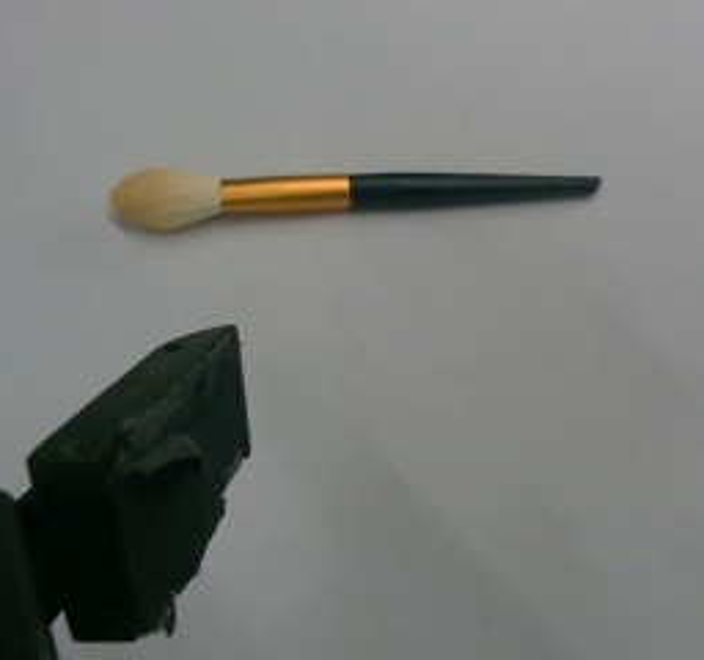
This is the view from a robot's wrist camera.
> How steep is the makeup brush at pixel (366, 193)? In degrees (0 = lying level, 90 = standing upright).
2°.
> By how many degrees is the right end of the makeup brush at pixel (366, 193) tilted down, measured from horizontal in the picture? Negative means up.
-2
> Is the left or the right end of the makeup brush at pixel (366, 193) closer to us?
Left.
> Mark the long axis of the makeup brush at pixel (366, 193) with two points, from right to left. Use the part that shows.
(600, 185) and (111, 202)
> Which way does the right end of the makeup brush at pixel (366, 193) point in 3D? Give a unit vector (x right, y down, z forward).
[0.99, -0.09, 0.09]
